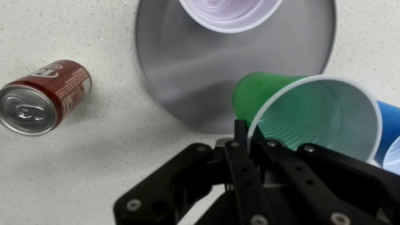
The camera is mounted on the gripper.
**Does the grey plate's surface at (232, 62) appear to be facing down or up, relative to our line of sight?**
down

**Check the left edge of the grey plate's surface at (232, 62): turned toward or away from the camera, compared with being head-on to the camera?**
toward the camera

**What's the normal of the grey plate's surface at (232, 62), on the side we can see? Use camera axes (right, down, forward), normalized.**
(0.09, 0.41, -0.91)

